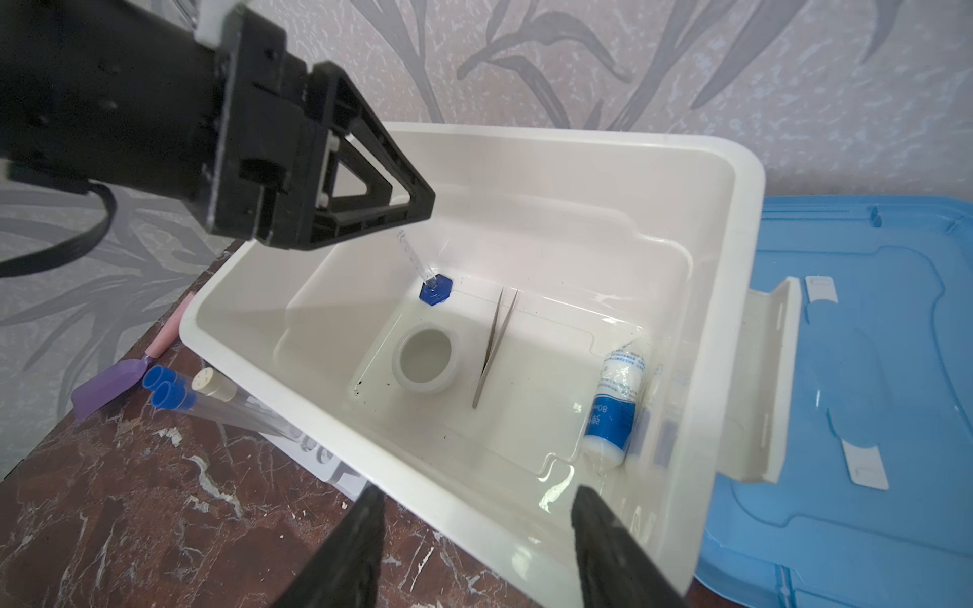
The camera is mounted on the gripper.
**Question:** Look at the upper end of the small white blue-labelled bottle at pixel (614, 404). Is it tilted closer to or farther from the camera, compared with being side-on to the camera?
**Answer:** Farther

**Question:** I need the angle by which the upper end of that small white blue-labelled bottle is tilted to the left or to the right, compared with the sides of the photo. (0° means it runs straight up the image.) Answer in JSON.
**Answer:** {"direction": "right", "degrees": 14}

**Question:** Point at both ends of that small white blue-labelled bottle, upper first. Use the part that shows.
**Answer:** (630, 342) and (598, 469)

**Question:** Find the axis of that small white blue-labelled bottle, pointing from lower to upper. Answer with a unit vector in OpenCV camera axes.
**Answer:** [0.41, -0.81, 0.43]

